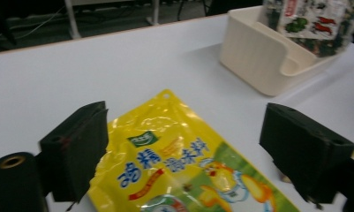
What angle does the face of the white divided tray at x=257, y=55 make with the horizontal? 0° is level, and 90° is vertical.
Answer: 83 deg
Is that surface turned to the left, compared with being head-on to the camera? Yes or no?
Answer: yes
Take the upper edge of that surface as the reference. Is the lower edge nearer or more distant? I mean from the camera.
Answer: more distant
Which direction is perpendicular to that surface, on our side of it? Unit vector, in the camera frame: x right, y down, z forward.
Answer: (-0.82, 0.40, -0.41)
